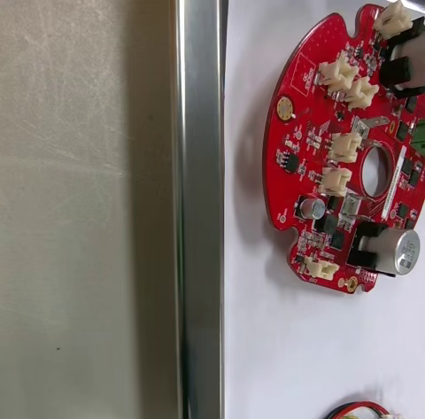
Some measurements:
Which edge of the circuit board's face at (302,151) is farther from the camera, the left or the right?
Right

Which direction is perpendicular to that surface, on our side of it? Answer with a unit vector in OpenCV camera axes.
x=0.51, y=0.02, z=-0.86

